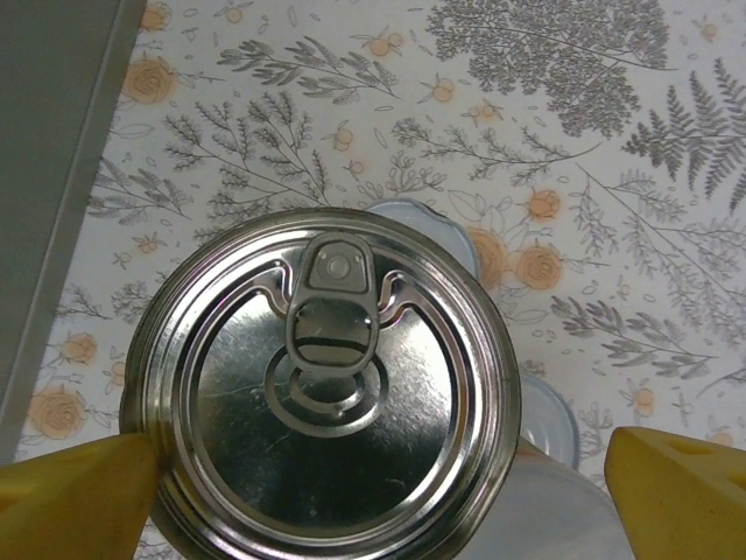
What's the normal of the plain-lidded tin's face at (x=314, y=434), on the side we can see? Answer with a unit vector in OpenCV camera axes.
[0.06, -0.10, -0.99]

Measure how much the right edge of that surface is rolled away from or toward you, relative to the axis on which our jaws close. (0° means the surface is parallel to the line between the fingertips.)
4 degrees away from me

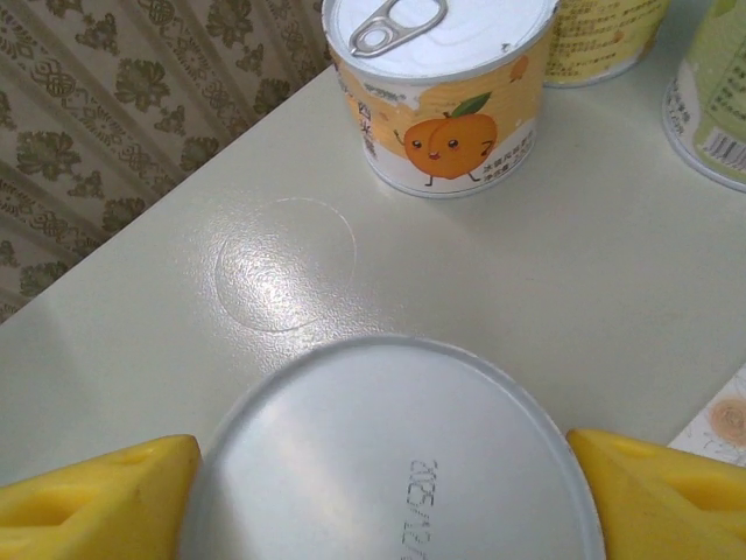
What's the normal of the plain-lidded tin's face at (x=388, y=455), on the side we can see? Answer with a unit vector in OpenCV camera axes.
[-0.10, -0.57, -0.82]

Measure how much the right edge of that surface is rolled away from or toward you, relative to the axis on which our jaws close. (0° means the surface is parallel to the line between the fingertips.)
5 degrees toward me

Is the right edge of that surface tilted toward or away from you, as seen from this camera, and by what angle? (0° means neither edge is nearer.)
4 degrees toward me

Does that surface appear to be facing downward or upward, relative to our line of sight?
upward

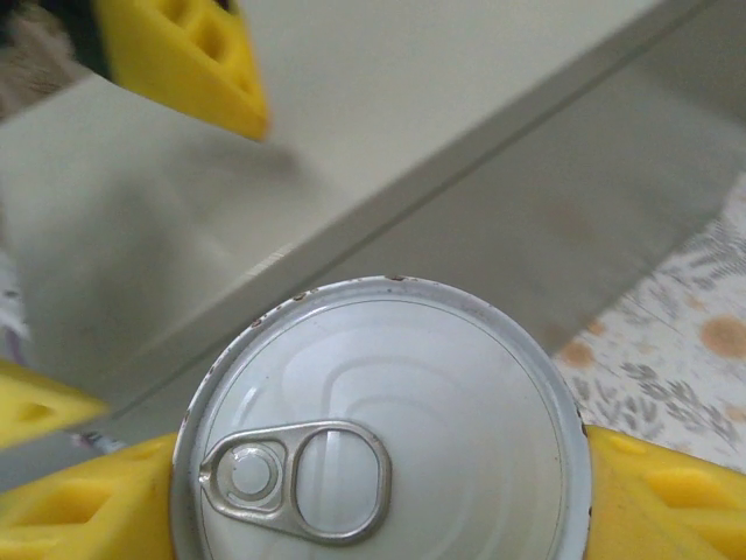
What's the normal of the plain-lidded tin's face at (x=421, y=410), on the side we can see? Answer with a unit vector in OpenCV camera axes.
[-0.05, -0.18, -0.98]

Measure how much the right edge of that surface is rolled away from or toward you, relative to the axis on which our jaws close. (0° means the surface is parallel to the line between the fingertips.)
2 degrees toward me

